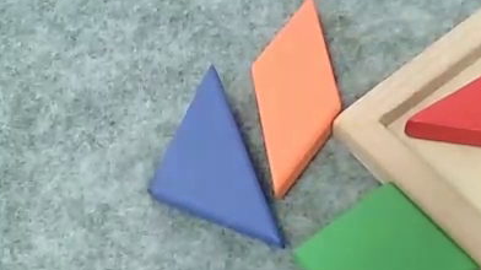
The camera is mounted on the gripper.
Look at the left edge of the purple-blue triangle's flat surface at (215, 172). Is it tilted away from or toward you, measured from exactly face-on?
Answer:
Away from me.
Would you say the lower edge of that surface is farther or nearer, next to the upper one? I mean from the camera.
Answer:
Nearer.
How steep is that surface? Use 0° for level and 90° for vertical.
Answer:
4°.
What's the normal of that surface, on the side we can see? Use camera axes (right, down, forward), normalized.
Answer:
[-0.20, -0.51, -0.84]
